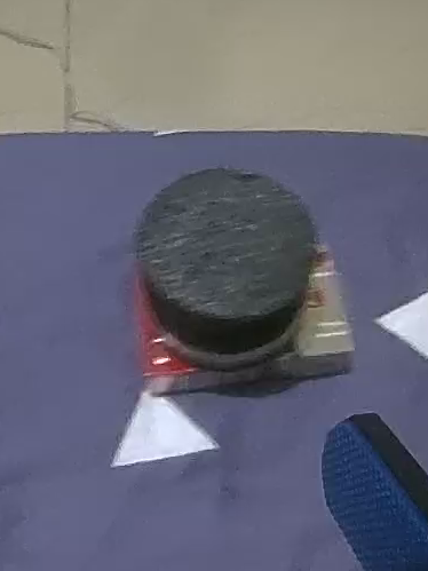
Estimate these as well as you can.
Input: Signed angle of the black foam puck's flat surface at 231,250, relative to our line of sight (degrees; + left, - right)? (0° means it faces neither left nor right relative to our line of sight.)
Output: -4
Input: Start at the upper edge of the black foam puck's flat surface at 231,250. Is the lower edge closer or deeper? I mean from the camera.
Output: Closer
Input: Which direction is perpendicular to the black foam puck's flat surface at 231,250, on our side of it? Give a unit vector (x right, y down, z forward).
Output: (0.04, -0.46, -0.89)
